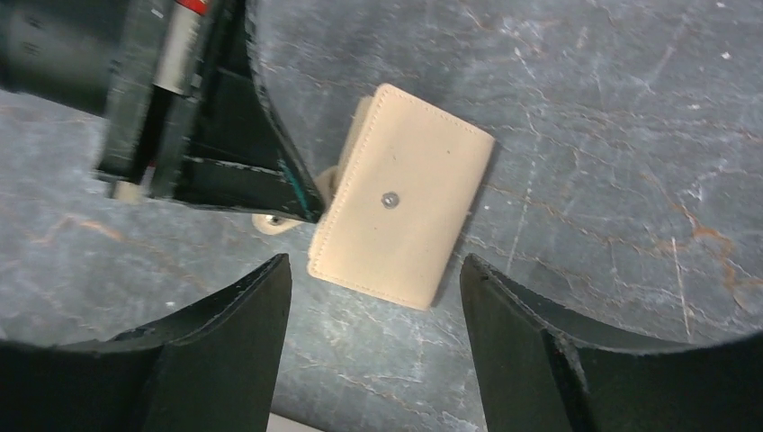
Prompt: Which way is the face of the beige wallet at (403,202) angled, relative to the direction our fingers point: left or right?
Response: Right.

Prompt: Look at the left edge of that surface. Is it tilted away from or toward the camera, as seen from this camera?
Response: Toward.

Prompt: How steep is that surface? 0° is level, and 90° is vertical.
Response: 40°.

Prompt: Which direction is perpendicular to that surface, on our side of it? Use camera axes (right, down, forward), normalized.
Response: x=0.29, y=0.18, z=-0.94

